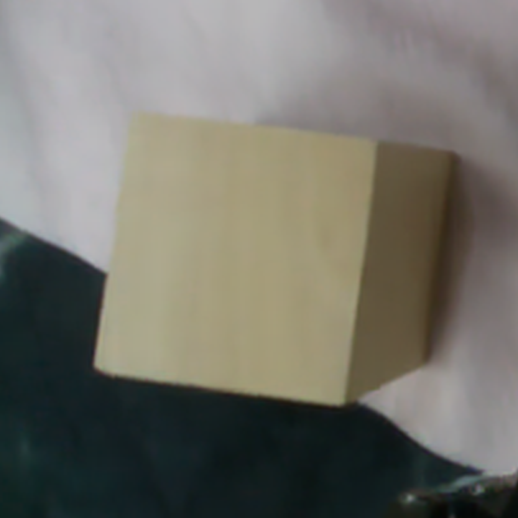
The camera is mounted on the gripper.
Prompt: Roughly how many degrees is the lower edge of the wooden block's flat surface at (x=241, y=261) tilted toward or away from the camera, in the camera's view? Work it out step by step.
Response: Normal (right, down, forward): [-0.45, 0.02, -0.89]
Result: away by 2°

